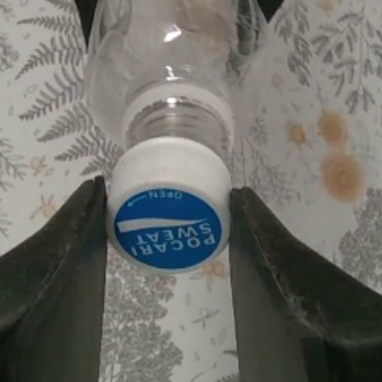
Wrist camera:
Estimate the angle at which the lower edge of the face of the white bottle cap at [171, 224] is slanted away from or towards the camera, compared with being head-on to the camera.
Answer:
away by 37 degrees
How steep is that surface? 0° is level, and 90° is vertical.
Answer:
51 degrees
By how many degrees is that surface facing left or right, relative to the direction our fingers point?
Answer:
left by 1 degree
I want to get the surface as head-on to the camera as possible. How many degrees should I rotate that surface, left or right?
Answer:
turn it right by 2 degrees
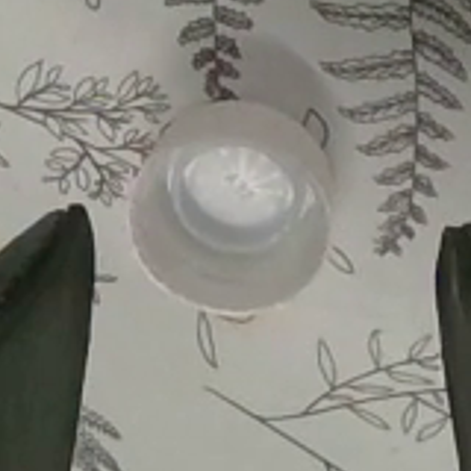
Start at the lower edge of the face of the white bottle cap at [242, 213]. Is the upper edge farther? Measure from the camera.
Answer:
nope
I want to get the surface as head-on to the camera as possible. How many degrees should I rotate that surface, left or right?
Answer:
turn it right by 1 degree
